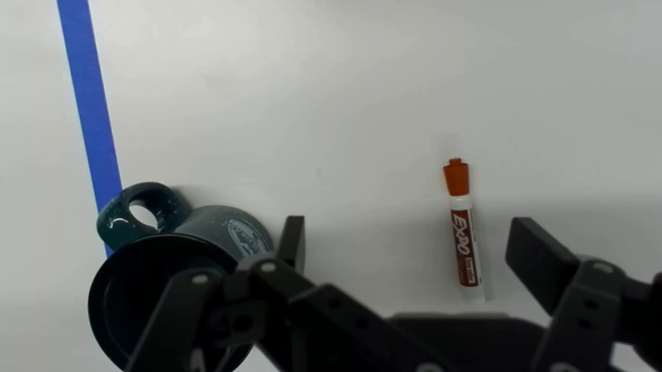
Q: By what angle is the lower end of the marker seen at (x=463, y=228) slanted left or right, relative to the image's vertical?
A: right by 7°
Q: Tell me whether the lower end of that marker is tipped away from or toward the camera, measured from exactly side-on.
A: away from the camera
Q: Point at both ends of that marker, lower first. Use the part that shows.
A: (x=473, y=301) and (x=454, y=158)
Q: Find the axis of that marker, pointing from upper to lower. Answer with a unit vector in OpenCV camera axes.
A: [0.18, 0.97, 0.14]
